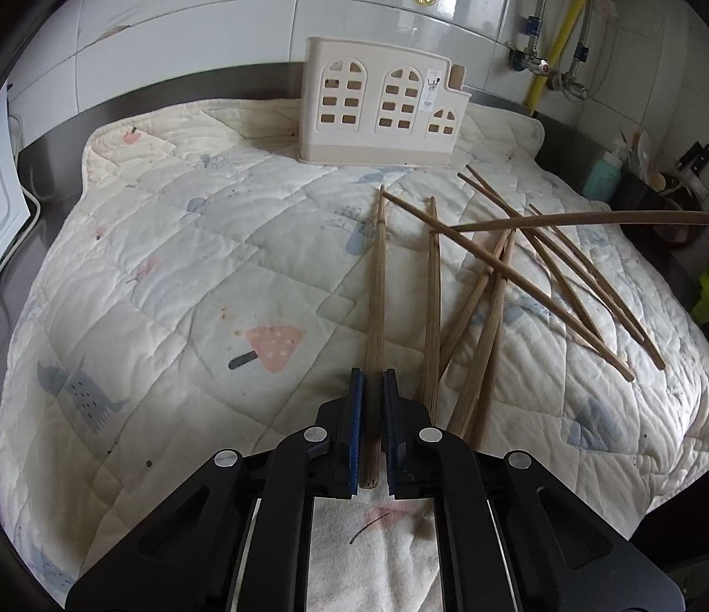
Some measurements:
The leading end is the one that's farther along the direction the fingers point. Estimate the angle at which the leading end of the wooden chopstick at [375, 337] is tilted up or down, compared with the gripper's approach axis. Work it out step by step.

Ends: upper [382, 185]; lower [368, 488]
Axis, lower to upper (right, down, forward): [0.09, -0.75, 0.65]
Fingers: [0.05, -0.27, 0.96]
Result: Up by 33°.

